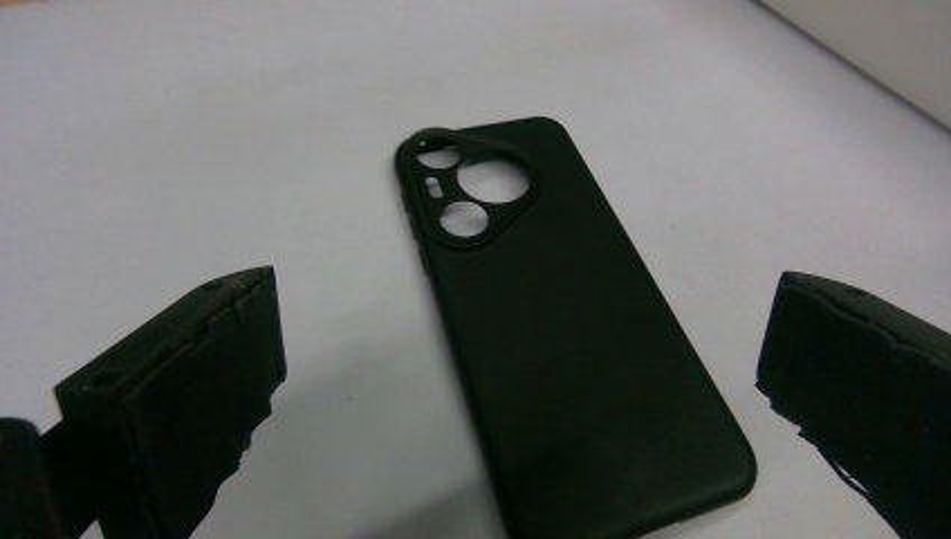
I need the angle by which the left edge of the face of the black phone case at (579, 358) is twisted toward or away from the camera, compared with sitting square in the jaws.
Toward by 3 degrees
